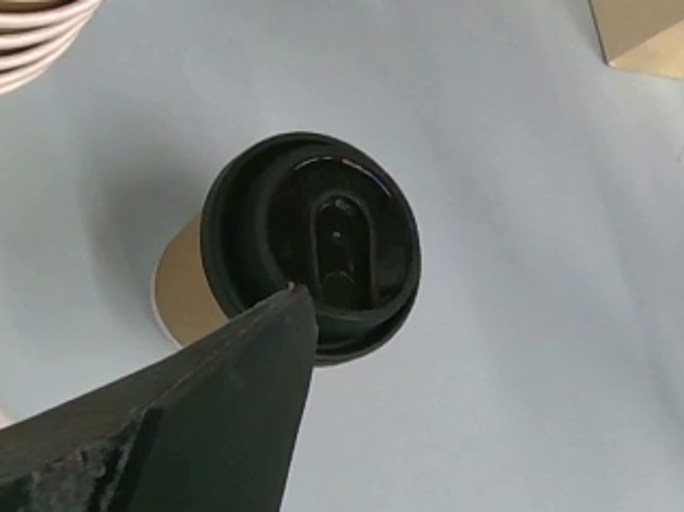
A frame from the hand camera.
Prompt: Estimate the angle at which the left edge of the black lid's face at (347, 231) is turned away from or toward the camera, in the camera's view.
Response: Toward the camera by 32 degrees

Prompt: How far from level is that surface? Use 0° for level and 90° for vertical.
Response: 3 degrees

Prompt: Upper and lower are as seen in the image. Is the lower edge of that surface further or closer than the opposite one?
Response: Closer

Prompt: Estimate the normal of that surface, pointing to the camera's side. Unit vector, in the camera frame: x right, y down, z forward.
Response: [0.50, -0.29, -0.82]

